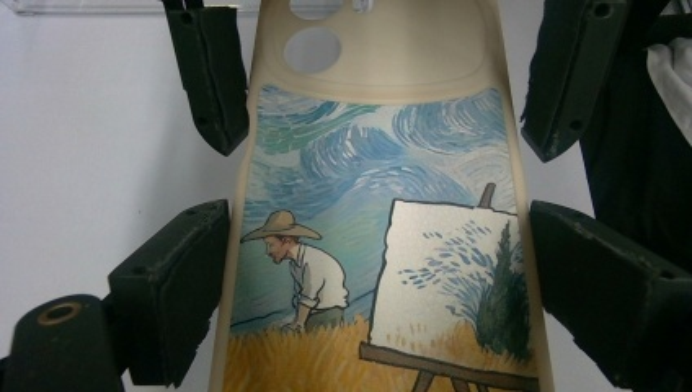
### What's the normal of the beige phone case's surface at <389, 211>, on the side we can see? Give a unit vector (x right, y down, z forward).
x=-0.01, y=-0.31, z=-0.95

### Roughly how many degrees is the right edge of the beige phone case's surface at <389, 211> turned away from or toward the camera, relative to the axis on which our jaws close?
0 degrees

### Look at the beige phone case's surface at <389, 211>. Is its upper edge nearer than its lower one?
no

